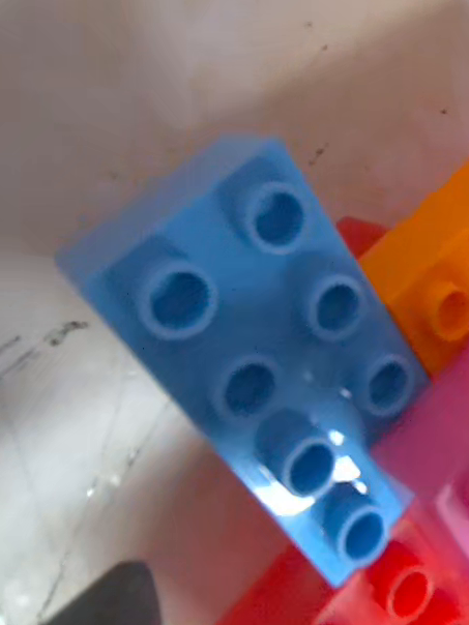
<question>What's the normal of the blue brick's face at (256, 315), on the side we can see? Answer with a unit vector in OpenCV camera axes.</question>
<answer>x=0.31, y=0.21, z=-0.93</answer>
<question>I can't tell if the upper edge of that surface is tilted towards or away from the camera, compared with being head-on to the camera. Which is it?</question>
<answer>Towards</answer>
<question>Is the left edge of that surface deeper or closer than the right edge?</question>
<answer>Closer</answer>
